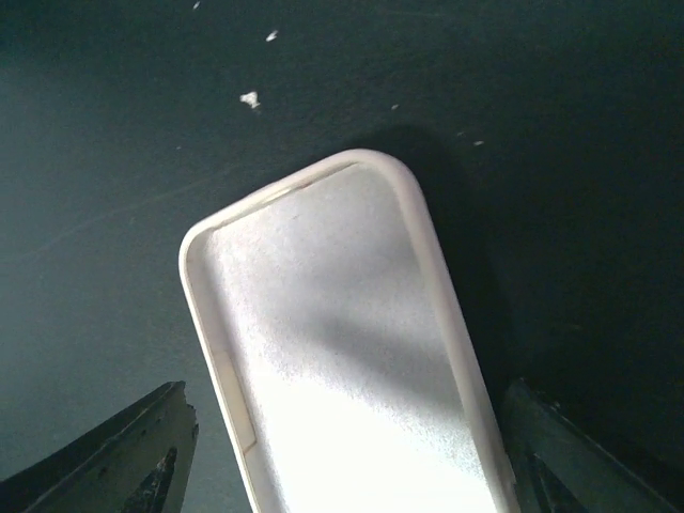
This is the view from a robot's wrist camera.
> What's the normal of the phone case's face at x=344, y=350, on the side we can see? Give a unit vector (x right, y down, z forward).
x=-0.48, y=0.10, z=-0.87
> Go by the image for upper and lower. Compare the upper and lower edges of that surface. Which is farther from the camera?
Lower
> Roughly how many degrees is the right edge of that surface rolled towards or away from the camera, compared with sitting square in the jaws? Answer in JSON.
{"direction": "towards", "degrees": 28}
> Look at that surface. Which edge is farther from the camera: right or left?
Left
